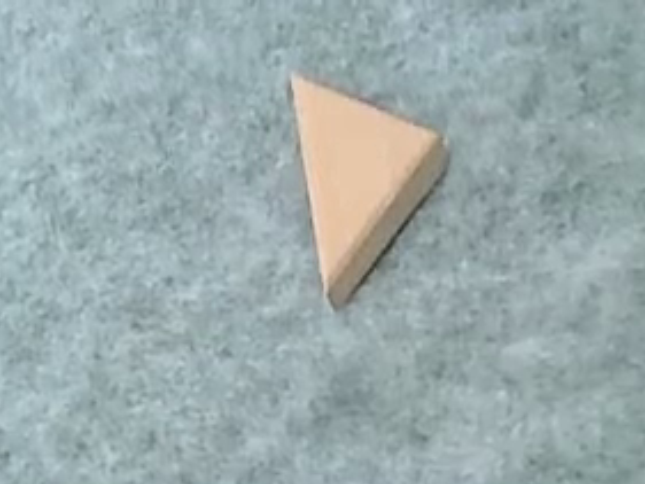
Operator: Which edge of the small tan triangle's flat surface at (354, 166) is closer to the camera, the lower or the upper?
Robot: Lower.
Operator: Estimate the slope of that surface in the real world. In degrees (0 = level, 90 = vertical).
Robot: 4 degrees.
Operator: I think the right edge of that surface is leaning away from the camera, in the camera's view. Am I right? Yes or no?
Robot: No.
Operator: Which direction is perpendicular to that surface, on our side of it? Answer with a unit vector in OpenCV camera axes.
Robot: [-0.36, -0.50, -0.79]
